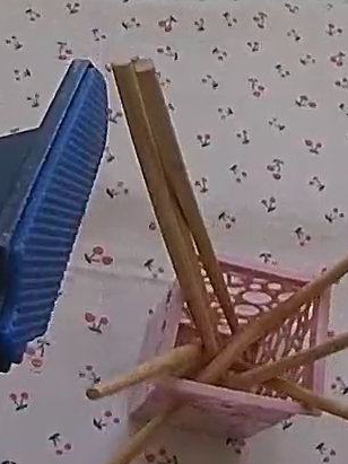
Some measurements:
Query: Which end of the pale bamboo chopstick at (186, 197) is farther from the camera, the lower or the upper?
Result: Lower.
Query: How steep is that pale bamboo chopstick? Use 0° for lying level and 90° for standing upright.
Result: 59°.
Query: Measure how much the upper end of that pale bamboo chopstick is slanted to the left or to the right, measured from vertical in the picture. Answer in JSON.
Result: {"direction": "left", "degrees": 20}
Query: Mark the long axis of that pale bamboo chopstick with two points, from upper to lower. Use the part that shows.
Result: (138, 59) and (238, 332)
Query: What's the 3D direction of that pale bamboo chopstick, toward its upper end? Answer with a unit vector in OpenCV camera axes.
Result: [-0.25, -0.64, -0.73]
